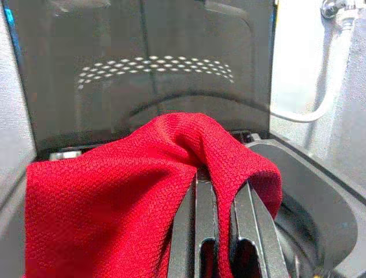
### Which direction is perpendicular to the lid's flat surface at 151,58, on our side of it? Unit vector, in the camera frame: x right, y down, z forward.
x=0.26, y=0.36, z=-0.90

